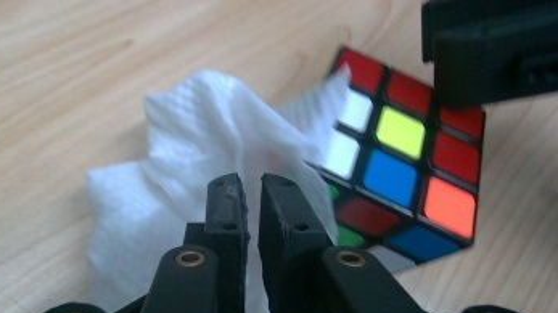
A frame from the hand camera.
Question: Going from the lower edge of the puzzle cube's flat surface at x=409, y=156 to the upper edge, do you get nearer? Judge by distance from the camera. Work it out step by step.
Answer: Normal (right, down, forward): [0.30, -0.49, -0.82]
Result: no

